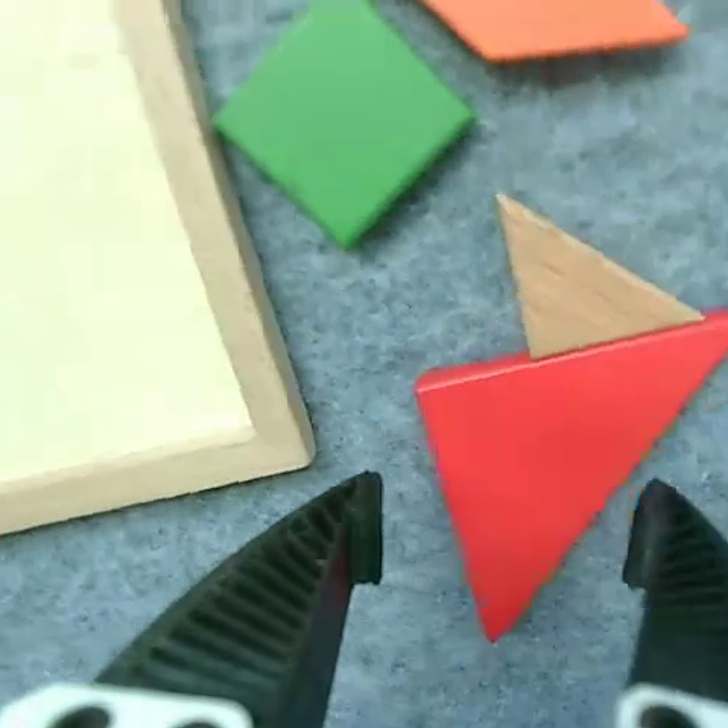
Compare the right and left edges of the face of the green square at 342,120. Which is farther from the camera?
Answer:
the left edge
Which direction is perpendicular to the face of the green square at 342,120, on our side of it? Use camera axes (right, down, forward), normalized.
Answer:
x=-0.17, y=0.31, z=-0.93
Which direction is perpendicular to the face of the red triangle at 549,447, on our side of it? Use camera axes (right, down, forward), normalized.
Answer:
x=-0.17, y=0.34, z=-0.93
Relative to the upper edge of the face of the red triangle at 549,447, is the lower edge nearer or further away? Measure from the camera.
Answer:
further away
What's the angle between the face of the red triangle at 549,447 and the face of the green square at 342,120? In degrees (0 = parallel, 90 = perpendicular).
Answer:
2 deg
